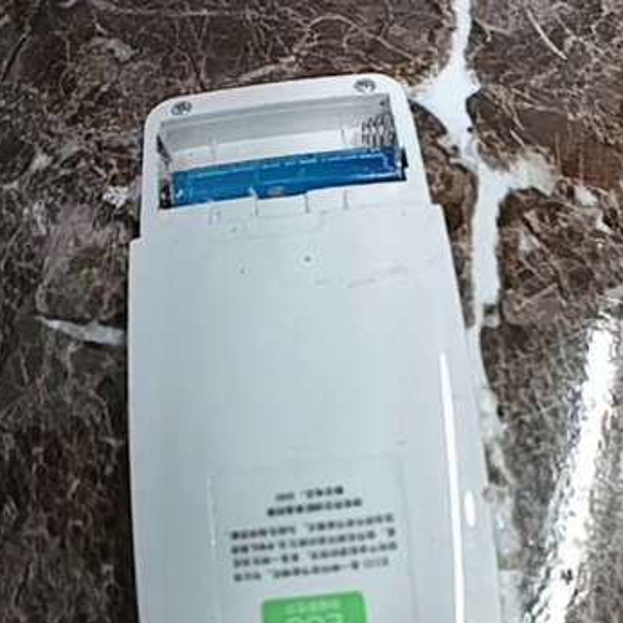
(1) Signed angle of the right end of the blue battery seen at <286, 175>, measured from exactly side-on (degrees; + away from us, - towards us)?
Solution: -5
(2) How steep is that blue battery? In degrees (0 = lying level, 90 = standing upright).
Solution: 2 deg.
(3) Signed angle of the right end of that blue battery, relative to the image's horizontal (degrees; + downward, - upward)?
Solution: -6
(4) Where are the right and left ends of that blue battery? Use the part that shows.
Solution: <403, 165> and <170, 191>
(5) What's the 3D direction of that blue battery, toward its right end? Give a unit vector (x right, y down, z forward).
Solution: x=0.99, y=-0.09, z=-0.06
